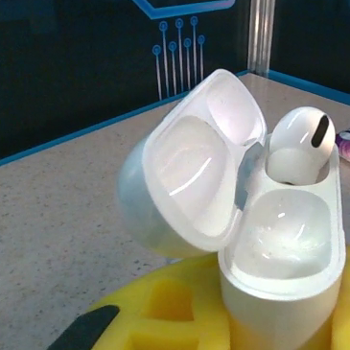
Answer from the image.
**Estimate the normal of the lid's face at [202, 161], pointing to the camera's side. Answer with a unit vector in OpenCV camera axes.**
(0.68, -0.46, -0.57)

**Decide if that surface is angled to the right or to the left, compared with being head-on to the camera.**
right

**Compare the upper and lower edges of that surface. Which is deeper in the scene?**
the upper edge

